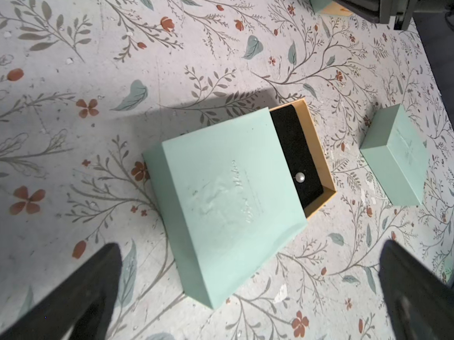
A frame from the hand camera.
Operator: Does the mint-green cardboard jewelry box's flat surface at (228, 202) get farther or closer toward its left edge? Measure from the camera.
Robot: closer
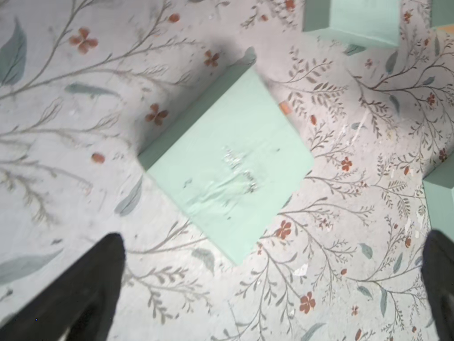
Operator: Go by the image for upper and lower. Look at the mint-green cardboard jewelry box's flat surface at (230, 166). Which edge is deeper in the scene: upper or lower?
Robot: the lower edge
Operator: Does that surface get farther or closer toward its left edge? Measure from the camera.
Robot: closer
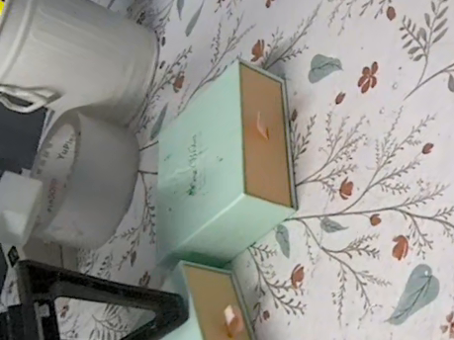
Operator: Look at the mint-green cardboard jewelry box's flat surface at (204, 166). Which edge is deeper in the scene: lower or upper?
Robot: the upper edge
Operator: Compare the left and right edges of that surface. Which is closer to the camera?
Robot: the right edge
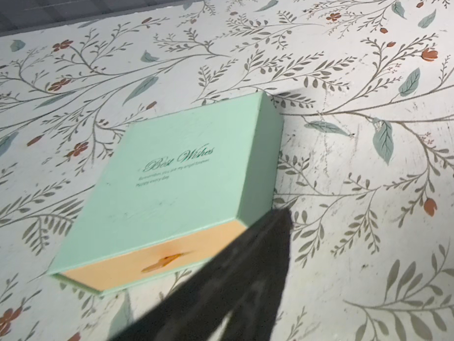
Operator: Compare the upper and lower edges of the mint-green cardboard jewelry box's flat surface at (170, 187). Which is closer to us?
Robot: the lower edge
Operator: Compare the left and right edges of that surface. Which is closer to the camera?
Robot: the right edge
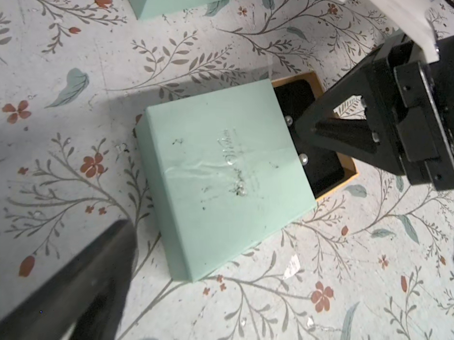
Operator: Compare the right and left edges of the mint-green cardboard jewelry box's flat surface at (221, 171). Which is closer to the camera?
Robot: the left edge
